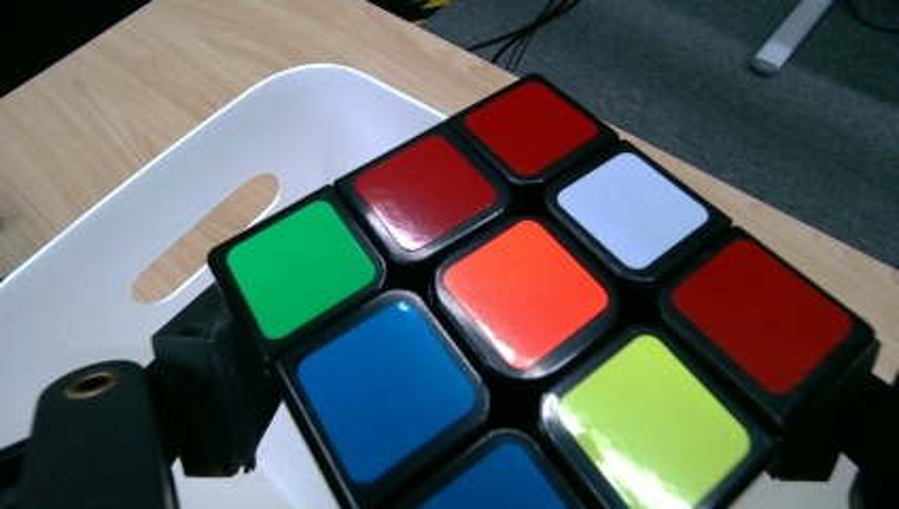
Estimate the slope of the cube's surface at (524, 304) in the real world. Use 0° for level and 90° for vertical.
4 degrees.

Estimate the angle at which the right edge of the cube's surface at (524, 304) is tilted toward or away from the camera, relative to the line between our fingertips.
Toward the camera by 1 degree.

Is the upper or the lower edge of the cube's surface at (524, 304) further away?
The upper edge.

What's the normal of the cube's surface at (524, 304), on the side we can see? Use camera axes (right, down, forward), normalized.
x=0.00, y=-0.49, z=-0.87

